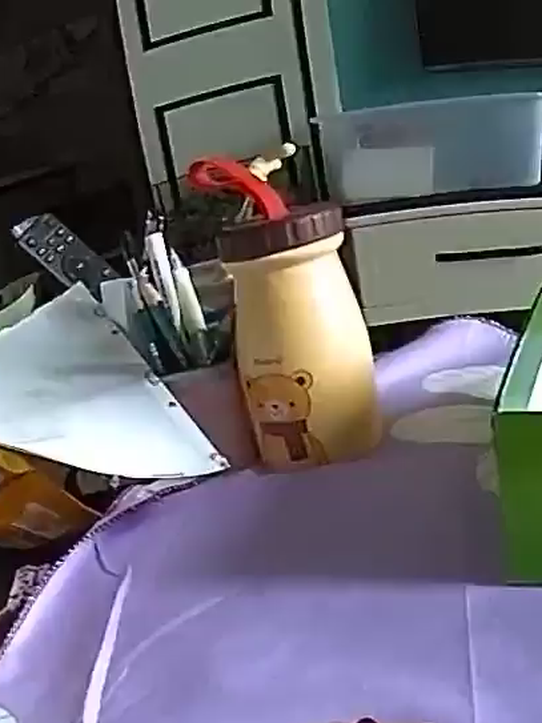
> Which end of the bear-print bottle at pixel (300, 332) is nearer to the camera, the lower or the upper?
the upper end
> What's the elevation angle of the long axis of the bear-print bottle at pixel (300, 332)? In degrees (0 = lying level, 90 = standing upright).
85 degrees
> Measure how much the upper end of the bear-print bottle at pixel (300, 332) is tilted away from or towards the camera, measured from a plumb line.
5 degrees away from the camera
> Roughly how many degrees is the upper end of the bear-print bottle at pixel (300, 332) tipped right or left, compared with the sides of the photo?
9 degrees left
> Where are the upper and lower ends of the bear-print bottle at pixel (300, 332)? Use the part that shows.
(281, 202) and (323, 464)
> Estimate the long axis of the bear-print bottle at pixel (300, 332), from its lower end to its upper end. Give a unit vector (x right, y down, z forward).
(-0.20, -0.96, -0.20)
